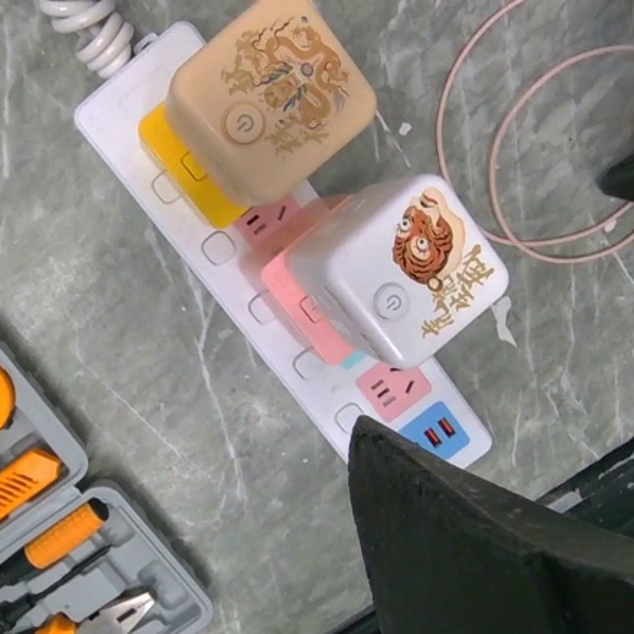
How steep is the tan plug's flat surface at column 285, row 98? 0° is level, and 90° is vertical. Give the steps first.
Normal (right, down, forward): (0.28, 0.15, -0.95)
Up: (0.24, 0.17, -0.95)
Result: 3 degrees
